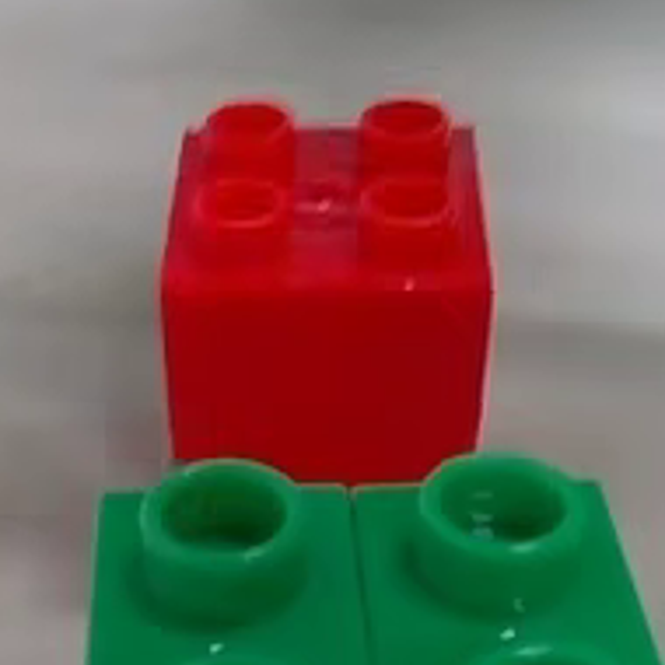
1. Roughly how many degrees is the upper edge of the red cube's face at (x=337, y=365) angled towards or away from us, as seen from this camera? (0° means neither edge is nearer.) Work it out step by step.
Normal (right, down, forward): [0.03, 0.49, -0.87]
Result: 31° towards us
